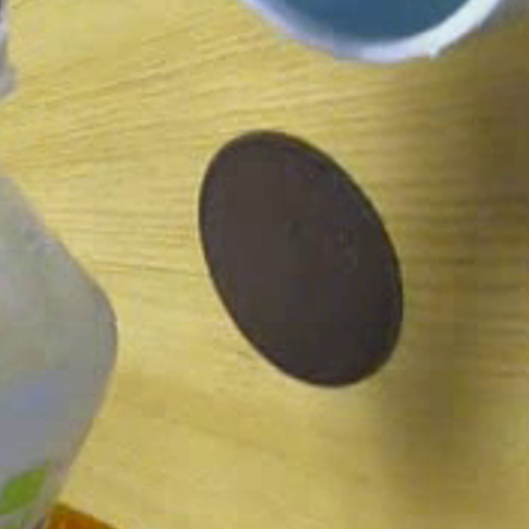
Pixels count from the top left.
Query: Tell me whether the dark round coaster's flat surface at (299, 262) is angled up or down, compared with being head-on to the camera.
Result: down
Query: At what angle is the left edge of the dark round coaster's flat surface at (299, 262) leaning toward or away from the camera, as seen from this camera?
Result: away from the camera by 44°
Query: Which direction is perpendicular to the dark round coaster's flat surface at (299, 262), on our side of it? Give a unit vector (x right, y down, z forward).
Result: (-0.67, 0.36, -0.64)
